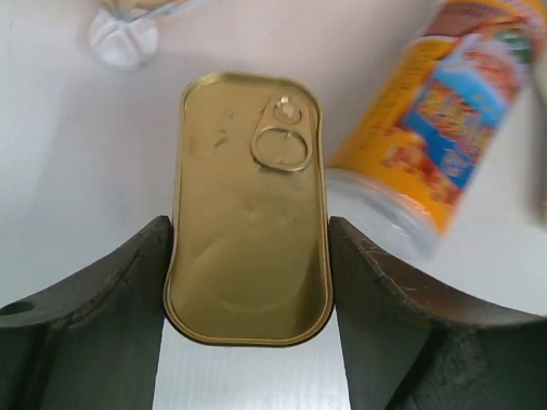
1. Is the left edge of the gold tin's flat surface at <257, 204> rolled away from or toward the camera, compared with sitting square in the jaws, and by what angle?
toward the camera by 6 degrees
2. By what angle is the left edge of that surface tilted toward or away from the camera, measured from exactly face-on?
toward the camera by 6 degrees
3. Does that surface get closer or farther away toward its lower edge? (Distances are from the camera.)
closer
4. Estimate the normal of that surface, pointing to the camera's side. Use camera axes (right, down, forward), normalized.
[0.14, -0.26, -0.96]
